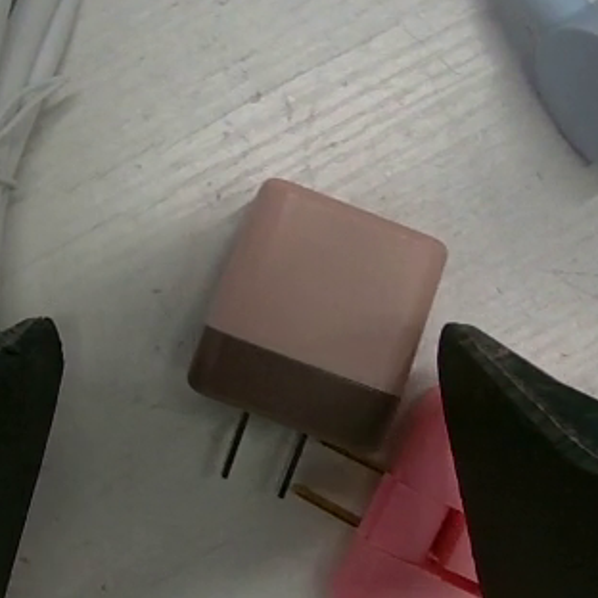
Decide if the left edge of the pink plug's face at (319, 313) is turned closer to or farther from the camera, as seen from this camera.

Closer to the camera

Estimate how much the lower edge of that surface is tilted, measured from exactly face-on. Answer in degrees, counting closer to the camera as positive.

-1

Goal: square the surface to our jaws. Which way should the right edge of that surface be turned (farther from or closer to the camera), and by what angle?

Turn it closer to the camera by 5 deg

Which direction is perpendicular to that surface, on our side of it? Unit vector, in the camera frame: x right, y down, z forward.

(0.12, 0.00, -0.99)

